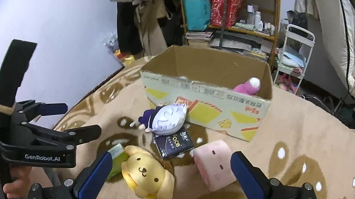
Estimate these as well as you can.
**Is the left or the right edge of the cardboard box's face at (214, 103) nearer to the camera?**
right

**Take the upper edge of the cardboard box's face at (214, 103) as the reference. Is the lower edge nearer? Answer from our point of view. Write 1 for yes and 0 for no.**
0

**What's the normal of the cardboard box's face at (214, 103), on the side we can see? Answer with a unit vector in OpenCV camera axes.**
(-0.45, 0.63, -0.63)

